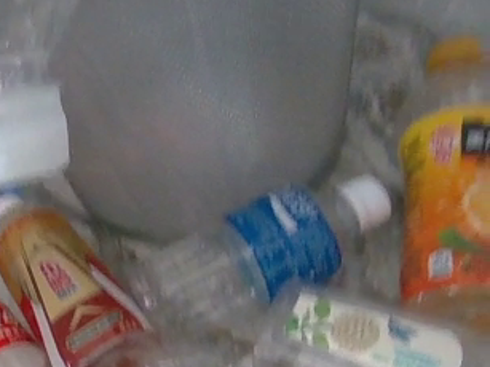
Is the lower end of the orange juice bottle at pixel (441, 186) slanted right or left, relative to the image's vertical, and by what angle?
1 degree left.
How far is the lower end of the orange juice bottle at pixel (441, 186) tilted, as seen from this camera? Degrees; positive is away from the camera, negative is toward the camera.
-41
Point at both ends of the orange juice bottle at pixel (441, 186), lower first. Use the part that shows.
(438, 328) and (444, 39)
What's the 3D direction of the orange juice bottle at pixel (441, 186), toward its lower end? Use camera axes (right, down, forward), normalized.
(-0.13, 0.76, -0.64)
